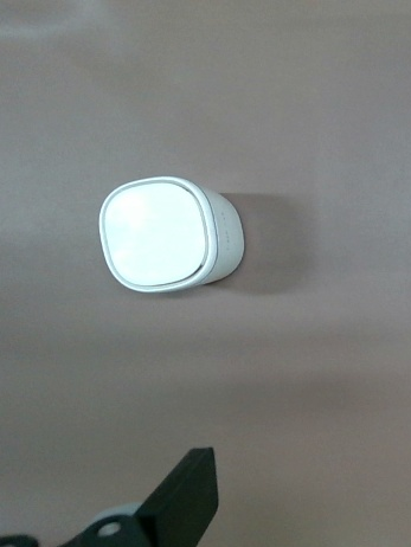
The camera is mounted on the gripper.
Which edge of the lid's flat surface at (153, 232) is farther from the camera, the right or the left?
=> the left edge
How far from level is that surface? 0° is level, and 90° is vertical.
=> 2°
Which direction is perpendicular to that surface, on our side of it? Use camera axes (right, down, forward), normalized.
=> [-0.42, 0.08, -0.91]
